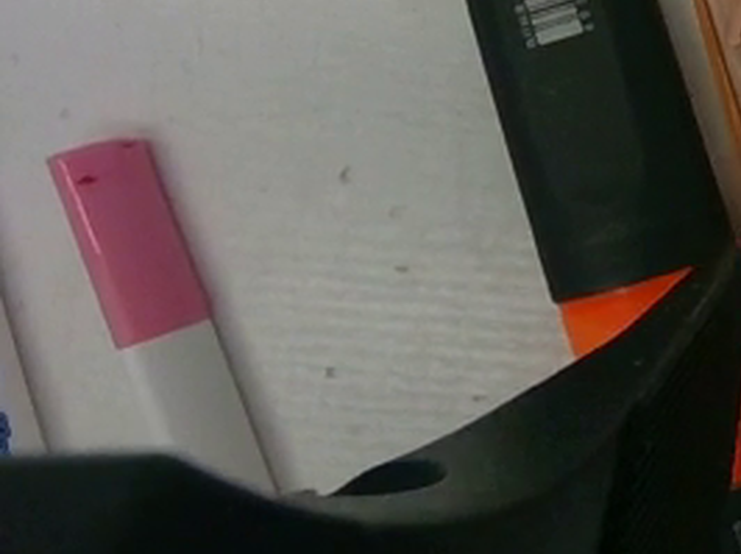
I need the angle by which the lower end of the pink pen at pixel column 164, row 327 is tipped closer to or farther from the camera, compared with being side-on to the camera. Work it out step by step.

Ends: lower column 240, row 502; upper column 86, row 147
Axis, upper to lower (right, down, forward): [0.36, 0.93, 0.05]
Result: Farther by 2 deg.

